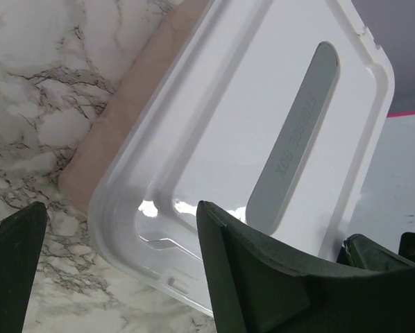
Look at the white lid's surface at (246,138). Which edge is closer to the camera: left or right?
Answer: The left edge
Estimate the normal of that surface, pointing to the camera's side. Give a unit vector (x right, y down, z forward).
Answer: x=0.65, y=0.02, z=-0.76
